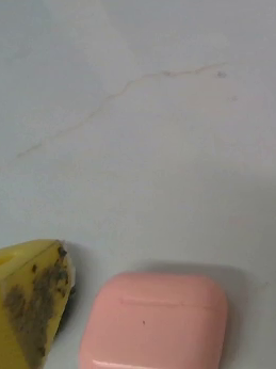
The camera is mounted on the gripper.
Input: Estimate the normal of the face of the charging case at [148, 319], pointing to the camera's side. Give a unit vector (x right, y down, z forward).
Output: [-0.43, -0.51, -0.75]
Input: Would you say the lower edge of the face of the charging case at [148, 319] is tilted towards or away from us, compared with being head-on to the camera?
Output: Towards
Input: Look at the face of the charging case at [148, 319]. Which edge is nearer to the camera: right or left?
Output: The right edge
